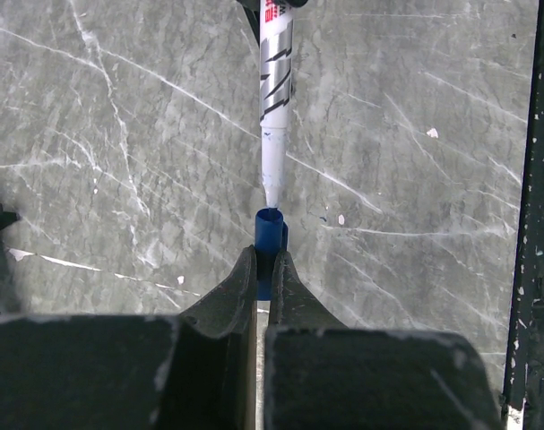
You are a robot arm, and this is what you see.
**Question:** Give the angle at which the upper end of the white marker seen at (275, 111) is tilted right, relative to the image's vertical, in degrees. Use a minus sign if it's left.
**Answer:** 1

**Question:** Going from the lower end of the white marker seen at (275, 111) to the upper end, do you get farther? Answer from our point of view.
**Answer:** No.

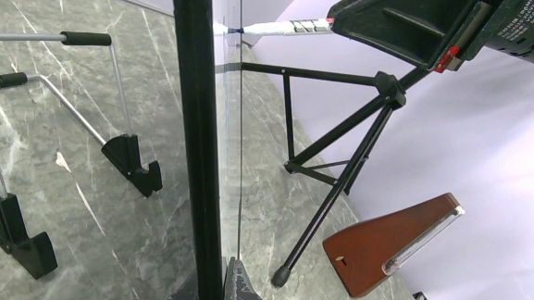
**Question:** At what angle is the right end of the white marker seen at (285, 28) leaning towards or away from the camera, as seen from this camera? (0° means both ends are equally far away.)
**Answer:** Away from the camera by 9°.

